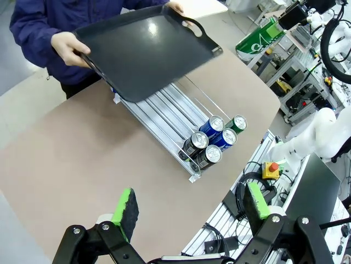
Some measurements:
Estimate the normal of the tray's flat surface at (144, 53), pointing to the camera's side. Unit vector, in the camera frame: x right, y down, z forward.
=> (0.36, -0.41, -0.84)
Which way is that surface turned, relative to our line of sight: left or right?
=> Right
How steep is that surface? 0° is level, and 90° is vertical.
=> 2 degrees
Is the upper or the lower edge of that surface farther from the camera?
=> The upper edge
